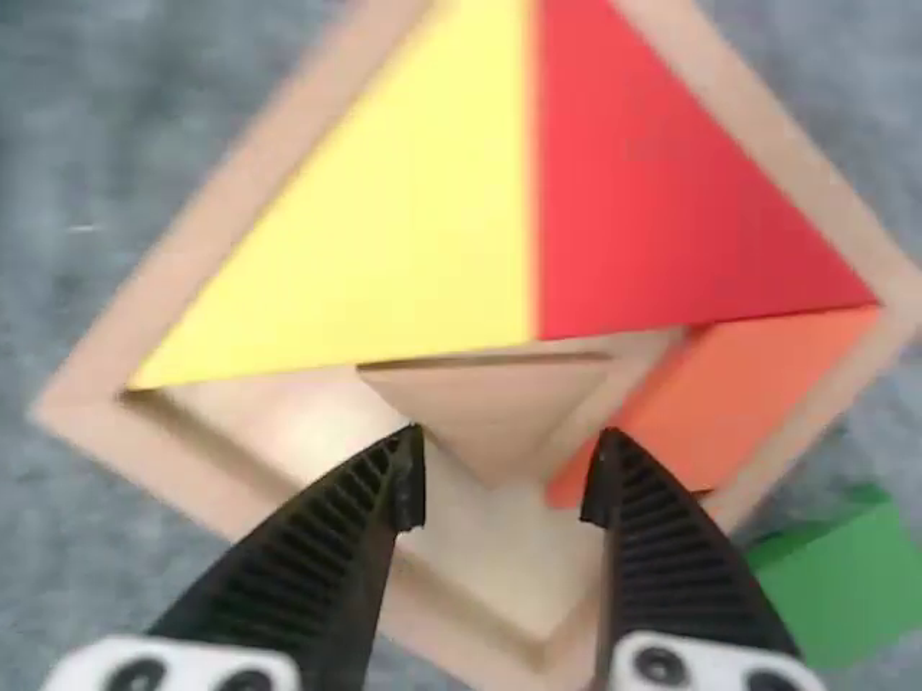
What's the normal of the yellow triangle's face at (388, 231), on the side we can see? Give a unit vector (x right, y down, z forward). x=0.11, y=0.21, z=-0.97
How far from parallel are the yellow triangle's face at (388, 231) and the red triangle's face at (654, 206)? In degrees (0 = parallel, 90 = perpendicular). 2°.
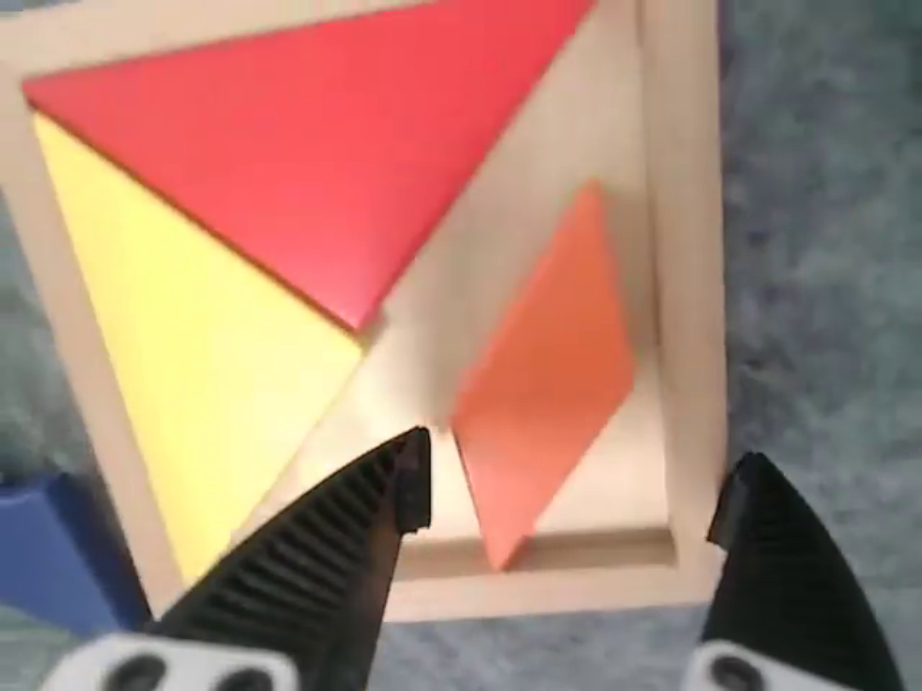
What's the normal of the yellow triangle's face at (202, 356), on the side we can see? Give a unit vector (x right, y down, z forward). x=-0.14, y=0.28, z=-0.95
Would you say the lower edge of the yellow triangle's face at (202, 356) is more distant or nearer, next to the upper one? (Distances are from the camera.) More distant.
